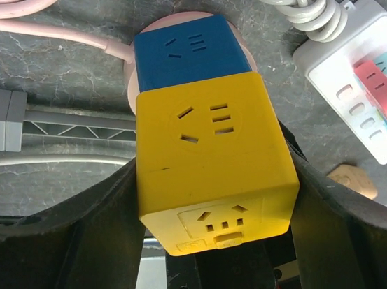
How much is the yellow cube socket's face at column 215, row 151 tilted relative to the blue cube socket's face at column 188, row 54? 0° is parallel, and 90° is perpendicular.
5°.
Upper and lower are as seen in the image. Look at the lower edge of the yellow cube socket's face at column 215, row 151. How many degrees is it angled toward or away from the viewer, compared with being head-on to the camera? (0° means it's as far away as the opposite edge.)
Toward by 27°.
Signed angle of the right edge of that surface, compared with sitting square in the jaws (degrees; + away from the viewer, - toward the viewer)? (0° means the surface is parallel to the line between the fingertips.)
-3
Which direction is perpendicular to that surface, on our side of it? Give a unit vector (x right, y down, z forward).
[-0.14, -0.47, -0.87]
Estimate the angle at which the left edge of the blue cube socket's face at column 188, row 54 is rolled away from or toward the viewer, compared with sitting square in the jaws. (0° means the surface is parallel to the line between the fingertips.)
Away by 3°.
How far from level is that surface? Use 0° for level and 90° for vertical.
88°.
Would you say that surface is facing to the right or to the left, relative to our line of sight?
Left.
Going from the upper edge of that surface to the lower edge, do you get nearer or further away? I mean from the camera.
Nearer.
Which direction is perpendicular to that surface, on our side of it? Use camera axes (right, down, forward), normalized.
[-0.14, -0.54, -0.83]
